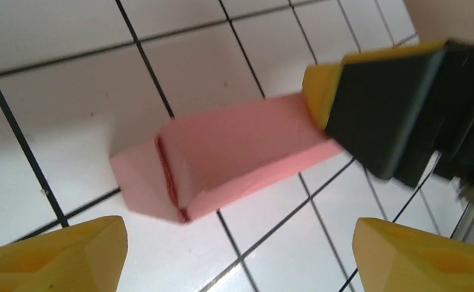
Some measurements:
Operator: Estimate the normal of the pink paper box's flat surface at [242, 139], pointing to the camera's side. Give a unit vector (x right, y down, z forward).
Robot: [0.37, -0.53, -0.77]
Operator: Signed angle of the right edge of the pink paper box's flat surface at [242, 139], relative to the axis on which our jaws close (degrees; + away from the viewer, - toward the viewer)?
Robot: 22
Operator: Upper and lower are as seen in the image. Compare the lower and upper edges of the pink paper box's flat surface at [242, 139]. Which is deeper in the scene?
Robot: upper
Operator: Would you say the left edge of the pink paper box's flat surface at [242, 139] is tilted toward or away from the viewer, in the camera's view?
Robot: toward
